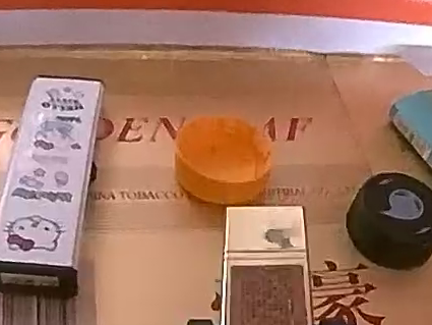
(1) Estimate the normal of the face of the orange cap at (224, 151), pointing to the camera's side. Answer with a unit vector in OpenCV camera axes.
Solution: x=0.15, y=-0.63, z=-0.76
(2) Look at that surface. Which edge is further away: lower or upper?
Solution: Upper
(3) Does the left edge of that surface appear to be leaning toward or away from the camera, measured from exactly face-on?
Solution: Toward
